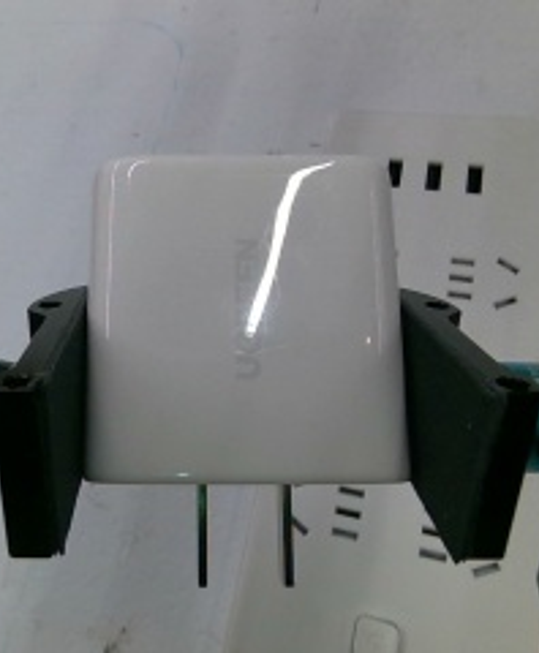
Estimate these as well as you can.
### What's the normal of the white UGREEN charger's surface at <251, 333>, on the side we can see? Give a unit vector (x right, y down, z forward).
[0.09, -0.14, -0.99]

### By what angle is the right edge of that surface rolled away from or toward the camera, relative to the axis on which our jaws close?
toward by 3 degrees

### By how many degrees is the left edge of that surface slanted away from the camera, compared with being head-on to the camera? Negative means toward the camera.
-4

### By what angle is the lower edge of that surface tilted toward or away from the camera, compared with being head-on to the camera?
toward by 7 degrees

